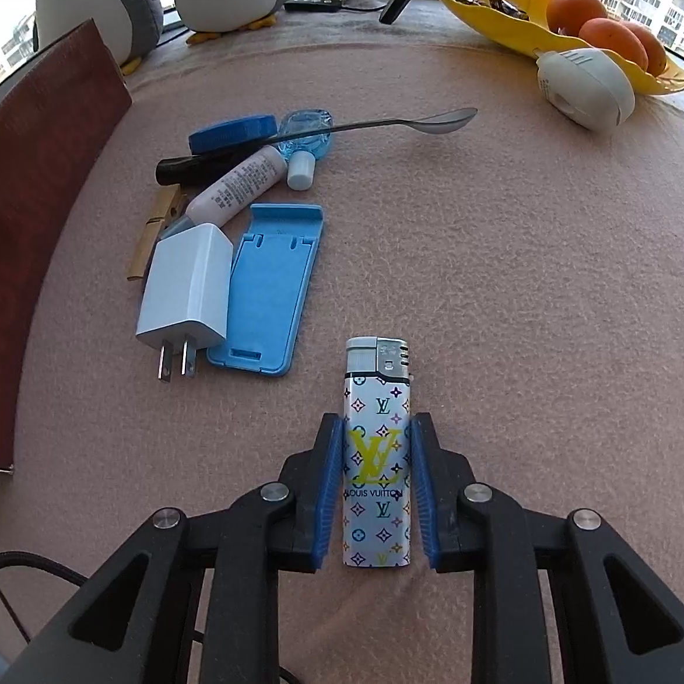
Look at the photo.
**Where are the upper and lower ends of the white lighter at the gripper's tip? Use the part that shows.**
(376,336) and (378,567)

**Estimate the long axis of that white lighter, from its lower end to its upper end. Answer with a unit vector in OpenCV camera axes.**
x=0.02, y=-0.96, z=0.28

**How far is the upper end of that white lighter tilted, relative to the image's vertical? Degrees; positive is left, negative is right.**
0

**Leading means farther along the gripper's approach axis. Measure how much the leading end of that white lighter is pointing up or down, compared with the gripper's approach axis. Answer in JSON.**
{"direction": "up", "degrees": 57}

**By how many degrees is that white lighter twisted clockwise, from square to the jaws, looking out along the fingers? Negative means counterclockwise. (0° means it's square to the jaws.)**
0

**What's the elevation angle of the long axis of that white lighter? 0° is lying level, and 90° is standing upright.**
3 degrees

